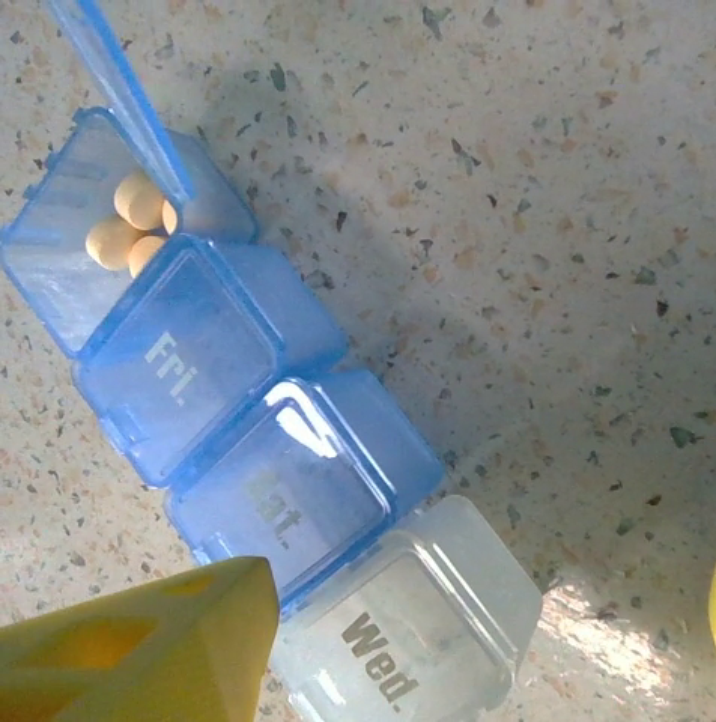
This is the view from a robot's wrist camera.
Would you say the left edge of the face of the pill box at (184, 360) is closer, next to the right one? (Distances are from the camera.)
No.
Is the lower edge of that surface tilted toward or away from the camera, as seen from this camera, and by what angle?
Away by 7 degrees.
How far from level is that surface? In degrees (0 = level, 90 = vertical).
1 degree.
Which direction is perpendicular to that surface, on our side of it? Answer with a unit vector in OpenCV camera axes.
[-0.47, 0.09, -0.88]
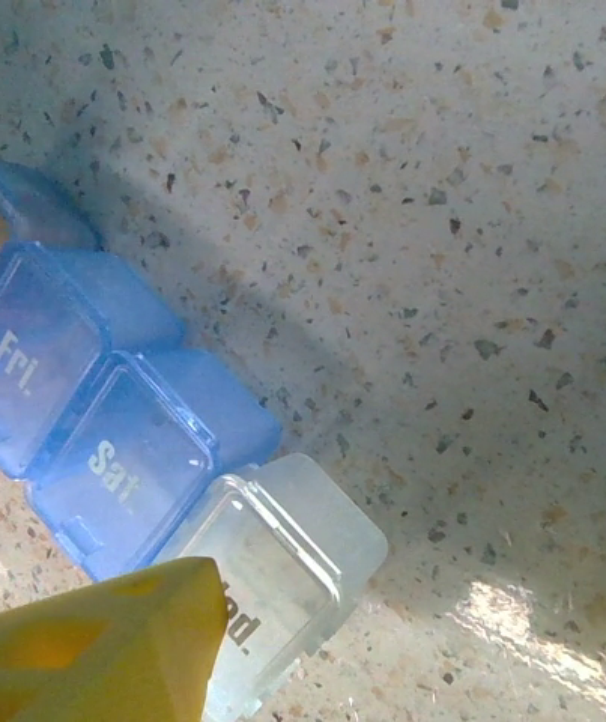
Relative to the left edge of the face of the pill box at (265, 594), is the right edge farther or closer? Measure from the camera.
Closer.
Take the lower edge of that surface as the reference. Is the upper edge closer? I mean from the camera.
Yes.
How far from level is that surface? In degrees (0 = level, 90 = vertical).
10 degrees.
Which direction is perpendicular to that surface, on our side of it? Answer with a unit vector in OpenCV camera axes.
[-0.34, 0.07, -0.94]
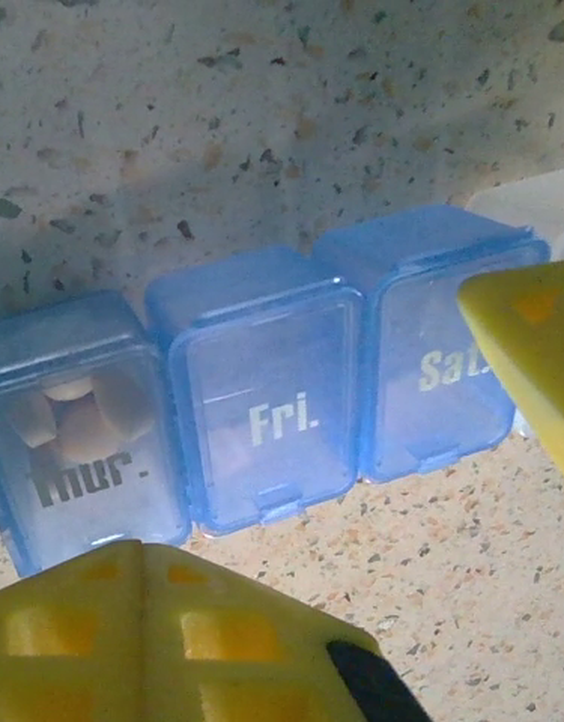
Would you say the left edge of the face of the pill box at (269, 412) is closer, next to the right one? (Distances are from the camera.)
Yes.
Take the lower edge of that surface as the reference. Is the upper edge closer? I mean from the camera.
Yes.
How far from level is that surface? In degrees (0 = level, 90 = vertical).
6 degrees.
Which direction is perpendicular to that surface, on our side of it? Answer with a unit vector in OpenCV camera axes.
[0.40, 0.43, -0.81]
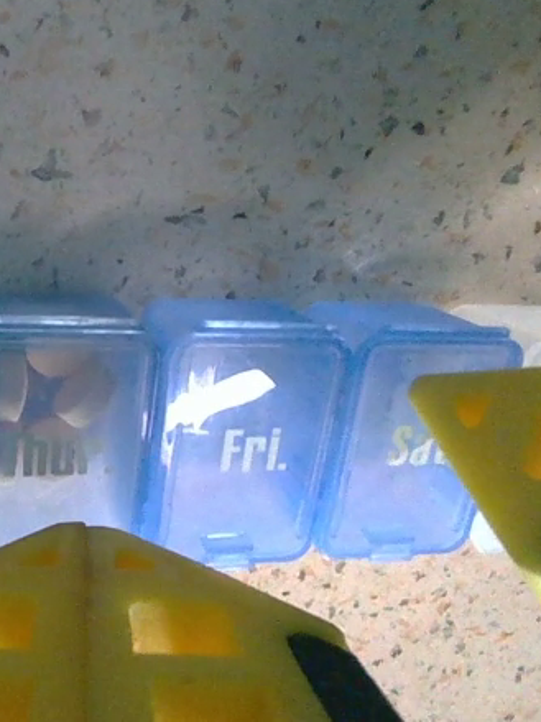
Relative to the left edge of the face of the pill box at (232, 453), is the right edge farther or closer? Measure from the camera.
Farther.
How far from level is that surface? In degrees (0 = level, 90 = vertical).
1 degree.
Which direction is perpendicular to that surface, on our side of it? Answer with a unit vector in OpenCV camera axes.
[0.40, 0.36, -0.85]
